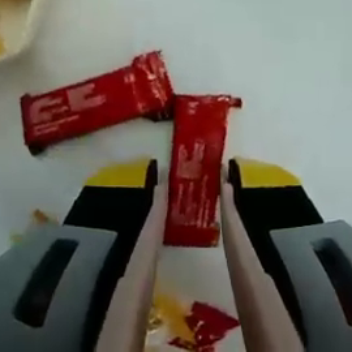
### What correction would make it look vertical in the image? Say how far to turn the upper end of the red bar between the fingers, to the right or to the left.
Turn it 4 degrees left.

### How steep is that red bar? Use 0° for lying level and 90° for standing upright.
4 degrees.

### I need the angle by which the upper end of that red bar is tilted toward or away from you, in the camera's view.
13 degrees toward.

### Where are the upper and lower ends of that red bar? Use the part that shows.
[200, 92] and [190, 247]

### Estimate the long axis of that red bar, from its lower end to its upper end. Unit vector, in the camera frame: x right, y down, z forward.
x=0.06, y=-0.97, z=-0.23

